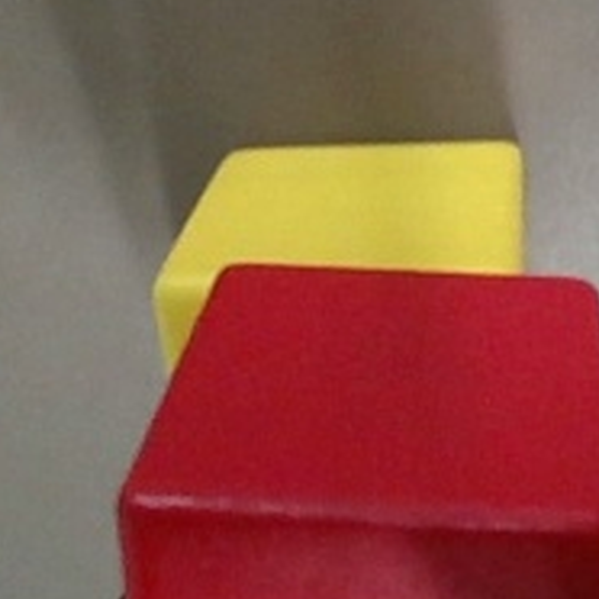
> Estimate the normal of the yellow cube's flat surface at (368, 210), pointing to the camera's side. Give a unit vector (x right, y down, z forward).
[-0.09, -0.87, -0.49]
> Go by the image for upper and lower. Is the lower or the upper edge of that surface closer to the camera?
lower
